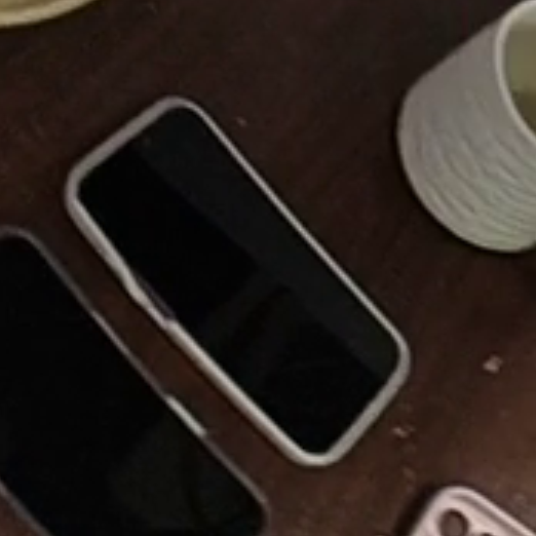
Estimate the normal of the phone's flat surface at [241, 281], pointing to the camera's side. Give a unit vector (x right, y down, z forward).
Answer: (0.34, -0.31, -0.89)
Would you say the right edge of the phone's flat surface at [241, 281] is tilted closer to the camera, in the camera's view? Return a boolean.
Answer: False
